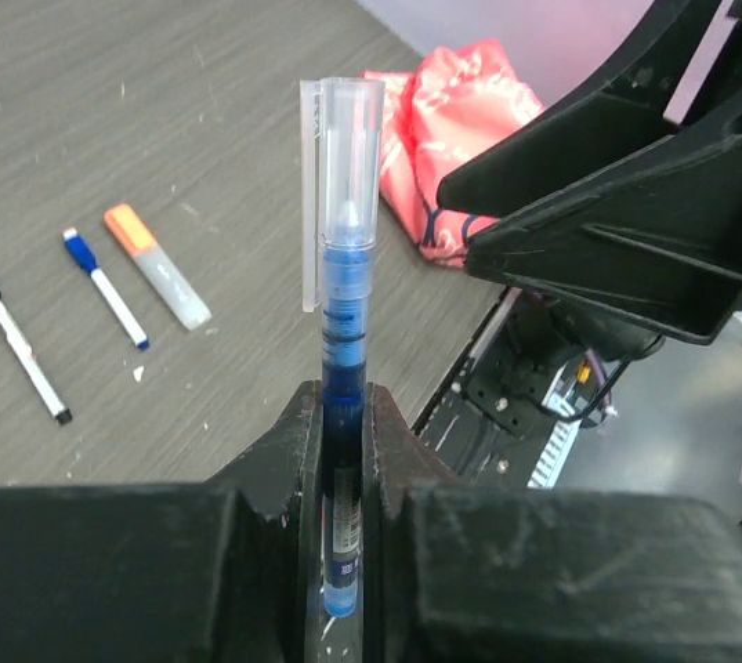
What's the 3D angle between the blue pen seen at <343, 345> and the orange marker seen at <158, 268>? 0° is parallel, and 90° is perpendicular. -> 48°.
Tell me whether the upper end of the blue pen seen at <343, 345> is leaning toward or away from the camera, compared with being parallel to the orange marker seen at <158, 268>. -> Toward.
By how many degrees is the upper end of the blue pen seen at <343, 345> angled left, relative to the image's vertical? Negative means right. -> -1
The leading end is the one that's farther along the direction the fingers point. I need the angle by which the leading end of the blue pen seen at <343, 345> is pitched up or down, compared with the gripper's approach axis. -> 65° up.
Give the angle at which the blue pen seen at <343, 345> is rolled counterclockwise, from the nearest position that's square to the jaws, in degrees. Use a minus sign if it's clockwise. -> 0
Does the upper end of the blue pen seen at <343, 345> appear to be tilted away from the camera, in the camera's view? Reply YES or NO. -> NO
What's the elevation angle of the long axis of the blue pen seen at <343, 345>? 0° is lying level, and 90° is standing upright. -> 47°.
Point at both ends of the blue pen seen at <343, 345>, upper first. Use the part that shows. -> <346, 79> and <341, 616>
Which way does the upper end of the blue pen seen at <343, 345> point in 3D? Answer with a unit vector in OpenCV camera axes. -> x=0.03, y=-0.90, z=-0.43
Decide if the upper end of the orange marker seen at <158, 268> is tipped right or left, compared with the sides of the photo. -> Left.
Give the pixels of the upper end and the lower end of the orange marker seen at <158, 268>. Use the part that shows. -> <111, 208> and <202, 324>
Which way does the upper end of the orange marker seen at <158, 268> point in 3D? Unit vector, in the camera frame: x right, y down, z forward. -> x=-0.63, y=-0.77, z=0.03
